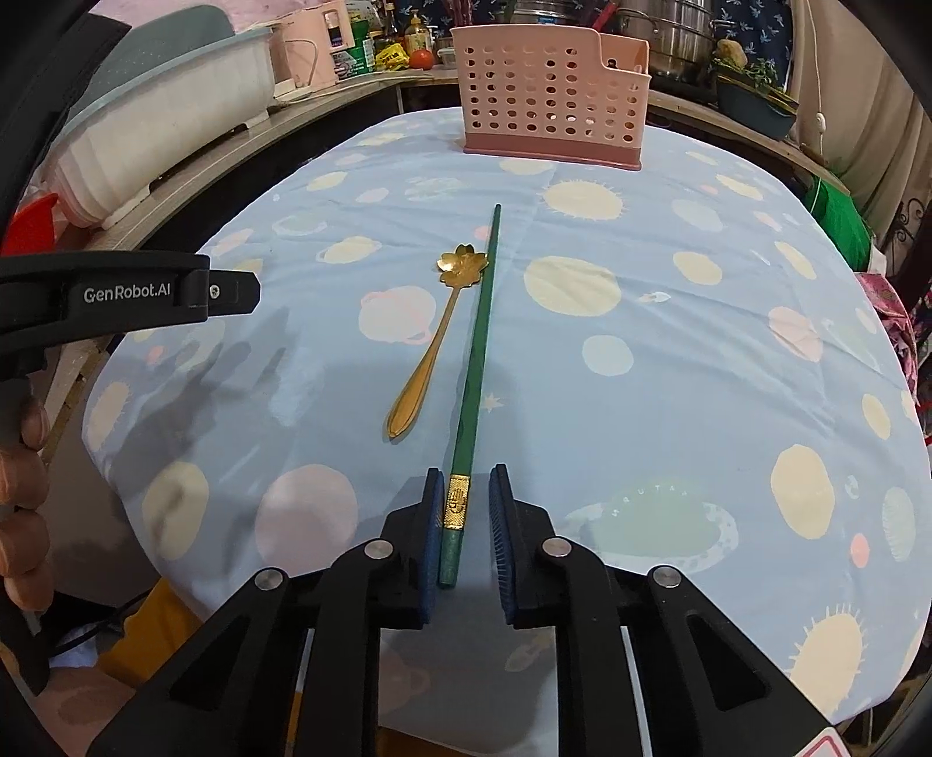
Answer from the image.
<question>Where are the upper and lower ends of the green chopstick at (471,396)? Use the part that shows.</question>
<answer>(498,204) and (443,588)</answer>
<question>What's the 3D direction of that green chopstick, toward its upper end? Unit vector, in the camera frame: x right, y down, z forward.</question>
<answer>[0.13, -0.80, 0.59]</answer>
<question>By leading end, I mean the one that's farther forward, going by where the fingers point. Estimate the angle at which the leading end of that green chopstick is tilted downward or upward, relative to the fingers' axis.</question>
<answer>41° up</answer>
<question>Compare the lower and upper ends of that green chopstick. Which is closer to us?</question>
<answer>lower</answer>
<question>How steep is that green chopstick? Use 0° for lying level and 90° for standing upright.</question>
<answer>1°</answer>
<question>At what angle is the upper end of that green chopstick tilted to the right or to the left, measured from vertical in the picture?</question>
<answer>8° right</answer>
